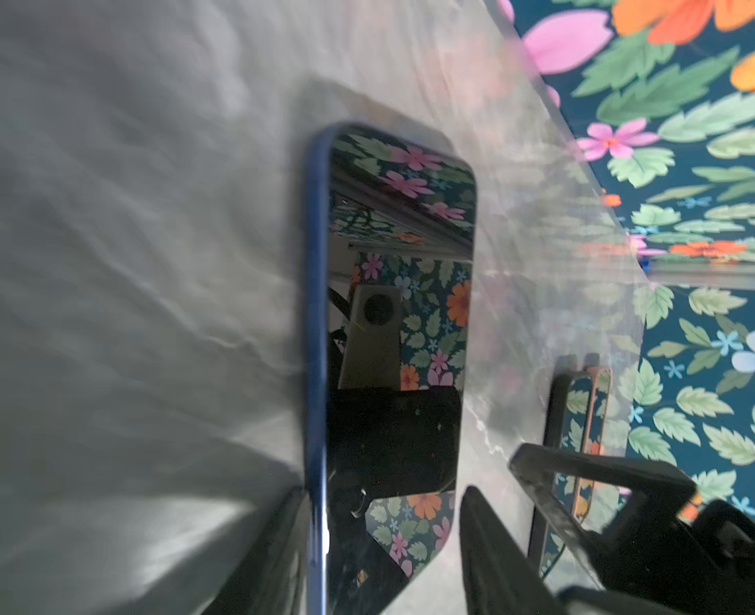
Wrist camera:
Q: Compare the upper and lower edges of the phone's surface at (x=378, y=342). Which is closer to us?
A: upper
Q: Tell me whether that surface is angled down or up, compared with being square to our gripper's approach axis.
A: up
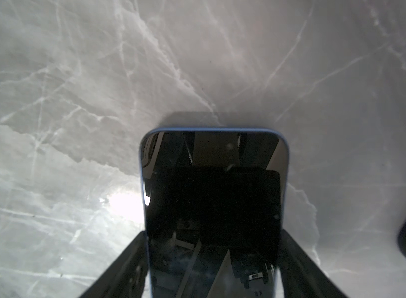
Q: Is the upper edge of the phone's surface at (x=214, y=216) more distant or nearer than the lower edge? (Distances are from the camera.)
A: nearer
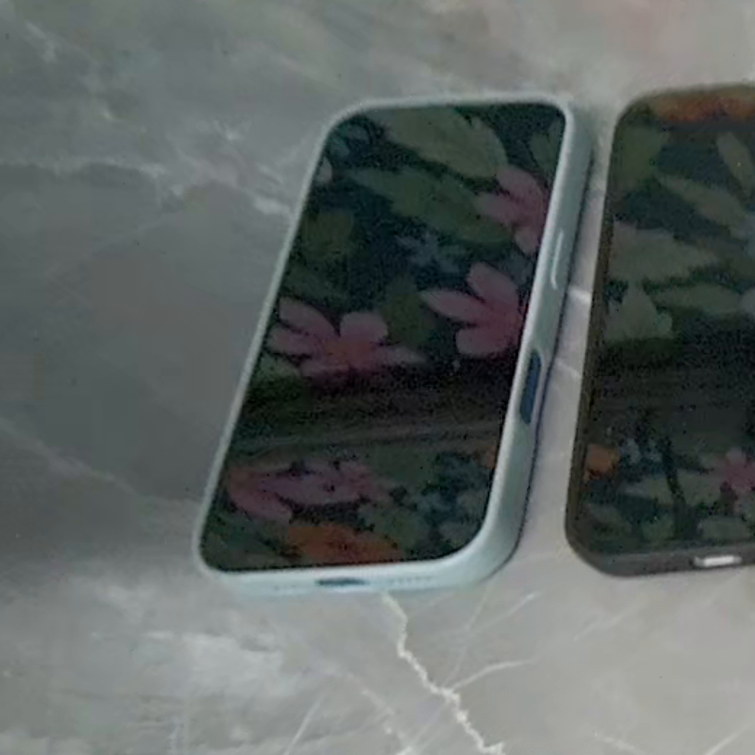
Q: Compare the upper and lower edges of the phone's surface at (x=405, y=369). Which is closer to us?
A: lower
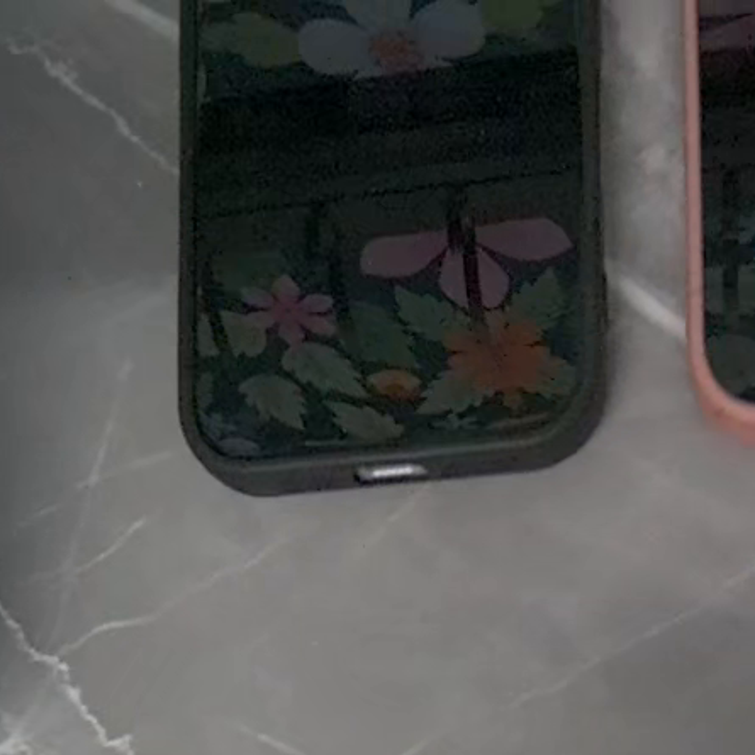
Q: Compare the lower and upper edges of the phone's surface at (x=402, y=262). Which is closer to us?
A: lower
